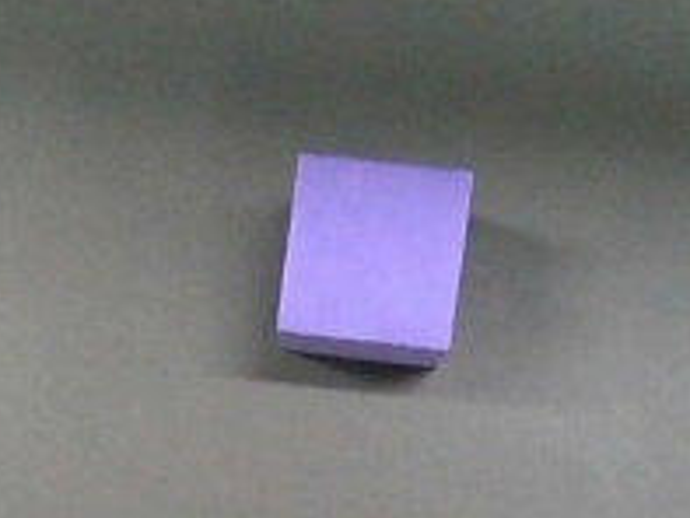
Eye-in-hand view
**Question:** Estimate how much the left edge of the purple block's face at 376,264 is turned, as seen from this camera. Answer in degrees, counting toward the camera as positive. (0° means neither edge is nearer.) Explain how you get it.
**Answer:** Normal (right, down, forward): x=0.01, y=-0.17, z=-0.99
Result: 2

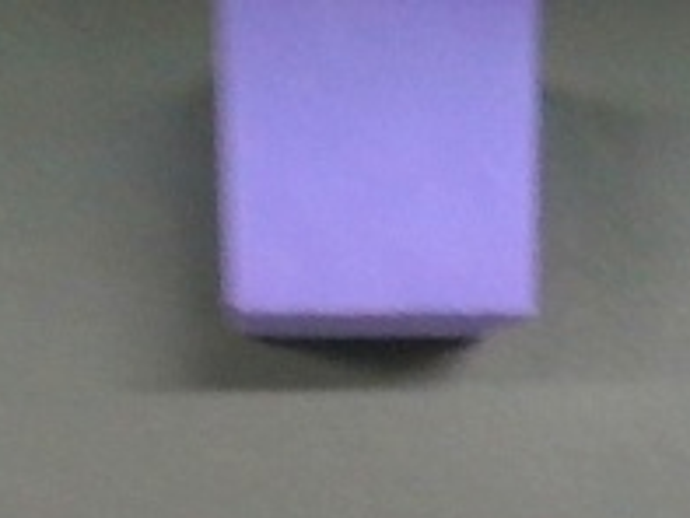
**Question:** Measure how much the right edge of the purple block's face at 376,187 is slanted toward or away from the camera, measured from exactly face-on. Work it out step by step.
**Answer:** Normal (right, down, forward): x=0.08, y=-0.13, z=-0.99
Result: Away by 6 degrees.

